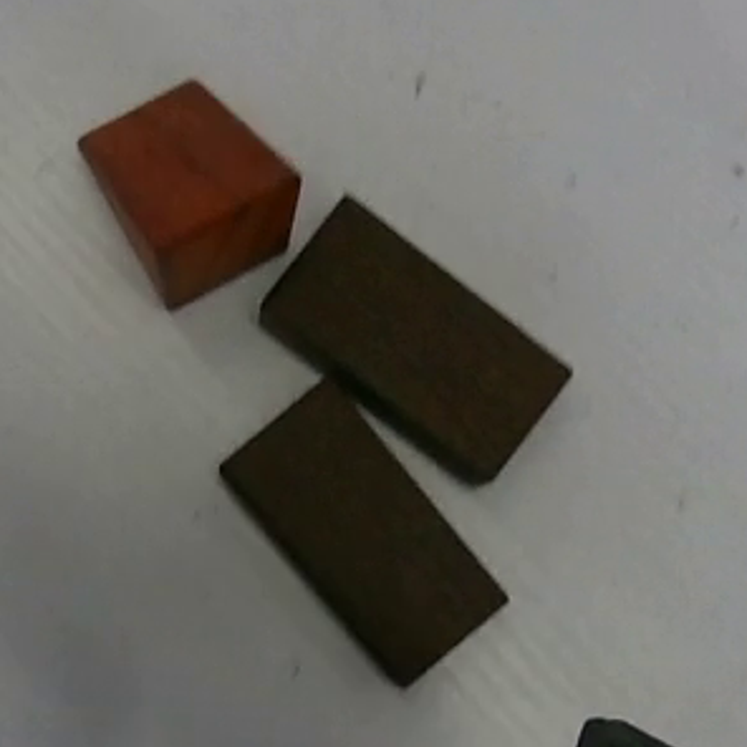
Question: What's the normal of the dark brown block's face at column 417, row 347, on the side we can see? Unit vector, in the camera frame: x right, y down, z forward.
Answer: [0.13, -0.19, -0.97]

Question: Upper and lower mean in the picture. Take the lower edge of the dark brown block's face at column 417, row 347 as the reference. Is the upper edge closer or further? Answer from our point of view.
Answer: further

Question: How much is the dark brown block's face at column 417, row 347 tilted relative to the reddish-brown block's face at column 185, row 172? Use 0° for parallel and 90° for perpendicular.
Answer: 43 degrees

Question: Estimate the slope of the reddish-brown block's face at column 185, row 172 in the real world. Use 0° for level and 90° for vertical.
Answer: 43 degrees

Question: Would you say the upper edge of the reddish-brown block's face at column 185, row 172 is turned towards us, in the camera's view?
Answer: no

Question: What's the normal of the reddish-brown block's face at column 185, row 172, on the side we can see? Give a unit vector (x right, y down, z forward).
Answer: [-0.22, -0.74, -0.63]

